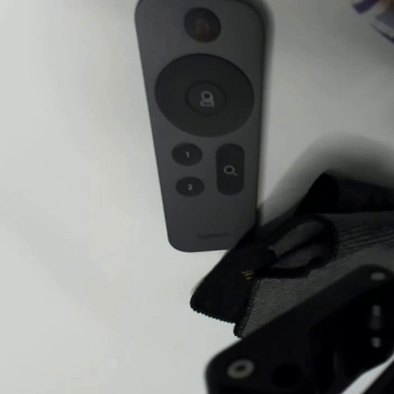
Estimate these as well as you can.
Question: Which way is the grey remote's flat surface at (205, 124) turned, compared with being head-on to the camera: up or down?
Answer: down

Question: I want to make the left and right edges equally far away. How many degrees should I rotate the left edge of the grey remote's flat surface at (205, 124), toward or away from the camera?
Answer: turn it toward the camera by 1°

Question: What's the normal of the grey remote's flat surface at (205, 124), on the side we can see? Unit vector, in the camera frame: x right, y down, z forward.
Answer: (-0.01, 0.66, -0.75)

